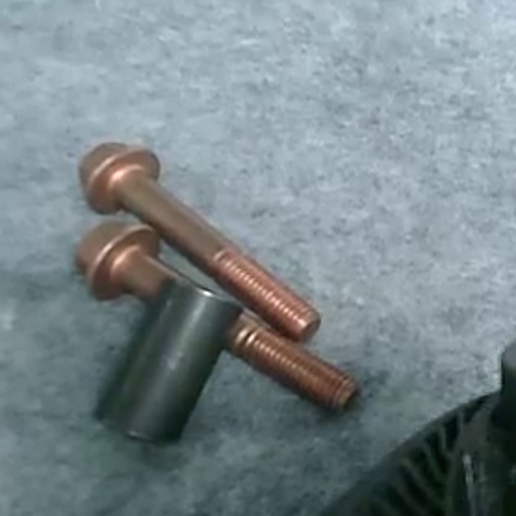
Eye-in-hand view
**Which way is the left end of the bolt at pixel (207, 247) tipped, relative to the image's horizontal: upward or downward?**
Up.

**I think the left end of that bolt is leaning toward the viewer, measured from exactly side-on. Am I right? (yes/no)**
No.

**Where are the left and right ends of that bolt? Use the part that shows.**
(88, 152) and (313, 332)

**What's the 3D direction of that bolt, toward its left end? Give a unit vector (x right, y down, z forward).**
[-0.67, -0.57, 0.48]

